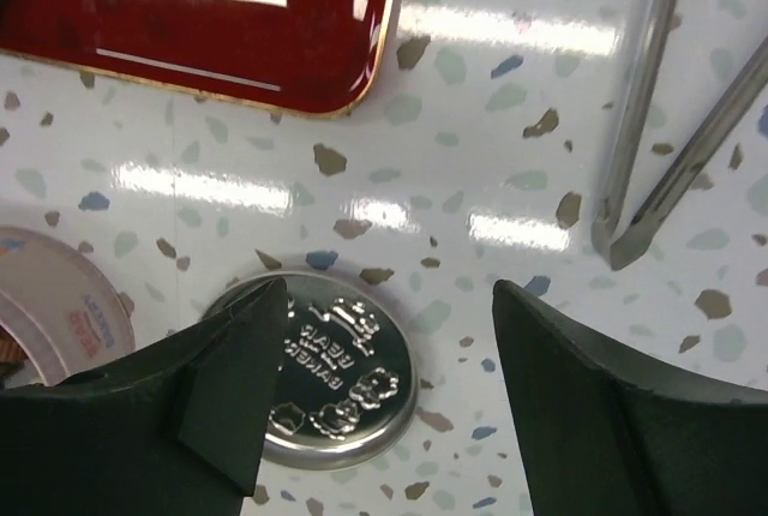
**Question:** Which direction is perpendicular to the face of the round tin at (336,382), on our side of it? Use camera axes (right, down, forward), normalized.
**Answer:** (-0.12, 0.35, -0.93)

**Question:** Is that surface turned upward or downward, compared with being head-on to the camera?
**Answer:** Down

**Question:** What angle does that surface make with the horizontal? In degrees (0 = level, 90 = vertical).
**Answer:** 1 deg

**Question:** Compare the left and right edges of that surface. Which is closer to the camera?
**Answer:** Right

